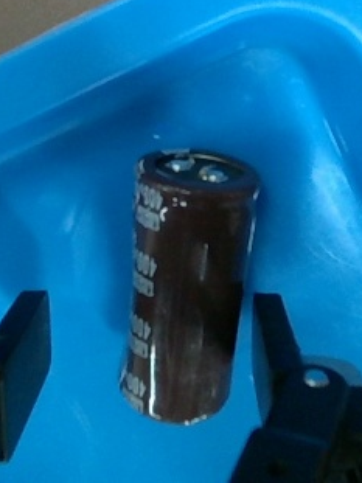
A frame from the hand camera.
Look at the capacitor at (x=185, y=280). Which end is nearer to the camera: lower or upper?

upper

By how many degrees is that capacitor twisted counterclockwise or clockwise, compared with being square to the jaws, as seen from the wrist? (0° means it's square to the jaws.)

clockwise by 5 degrees

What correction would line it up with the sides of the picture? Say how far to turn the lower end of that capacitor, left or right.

turn it right by 5 degrees

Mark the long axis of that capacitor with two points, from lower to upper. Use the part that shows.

(x=173, y=423) and (x=195, y=150)

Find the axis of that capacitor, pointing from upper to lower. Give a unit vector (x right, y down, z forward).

(-0.07, 0.90, 0.43)

